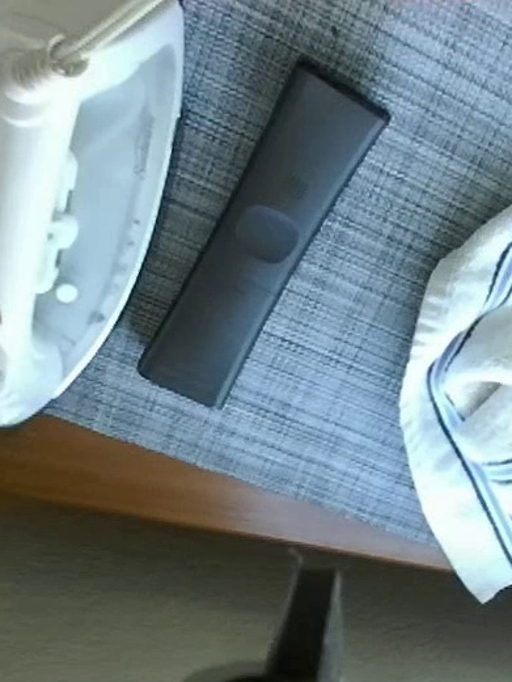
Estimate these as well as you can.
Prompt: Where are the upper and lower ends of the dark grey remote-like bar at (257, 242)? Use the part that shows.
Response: (346, 85) and (173, 392)

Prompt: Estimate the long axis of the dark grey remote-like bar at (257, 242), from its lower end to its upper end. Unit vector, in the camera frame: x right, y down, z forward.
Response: (0.47, -0.79, -0.39)

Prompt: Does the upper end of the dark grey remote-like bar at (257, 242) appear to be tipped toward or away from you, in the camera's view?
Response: Toward me

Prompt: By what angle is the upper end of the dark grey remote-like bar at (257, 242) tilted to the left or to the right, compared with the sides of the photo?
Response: To the right by 29°

